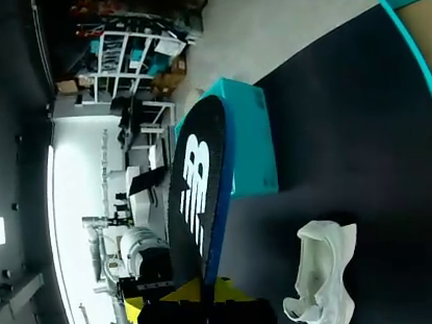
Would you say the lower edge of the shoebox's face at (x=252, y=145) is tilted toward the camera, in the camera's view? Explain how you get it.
Normal (right, down, forward): [0.50, -0.22, -0.84]
Result: Yes.
